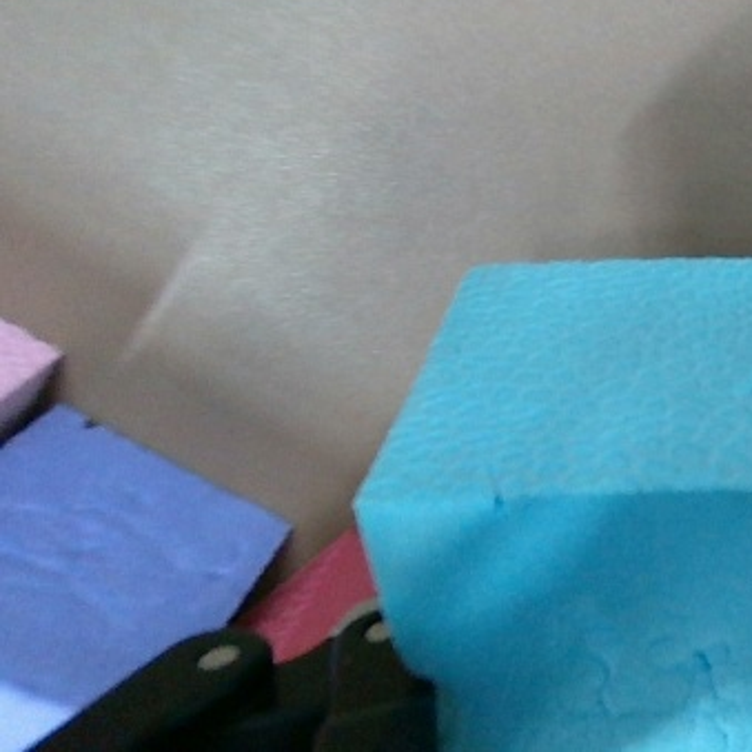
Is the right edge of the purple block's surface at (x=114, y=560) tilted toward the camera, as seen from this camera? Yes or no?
no
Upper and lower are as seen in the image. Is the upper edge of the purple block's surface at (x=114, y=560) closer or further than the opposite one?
further
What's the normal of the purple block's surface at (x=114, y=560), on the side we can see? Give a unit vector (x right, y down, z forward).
(0.41, -0.64, -0.65)
